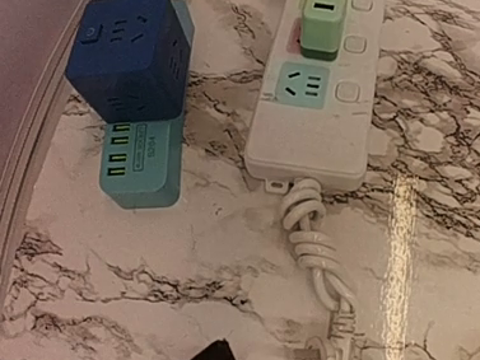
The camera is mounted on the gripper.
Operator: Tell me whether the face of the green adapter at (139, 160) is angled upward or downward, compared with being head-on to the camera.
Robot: Upward.
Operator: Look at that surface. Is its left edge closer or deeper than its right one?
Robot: Deeper.
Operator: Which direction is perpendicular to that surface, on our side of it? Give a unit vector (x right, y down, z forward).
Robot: x=-0.16, y=-0.33, z=-0.93
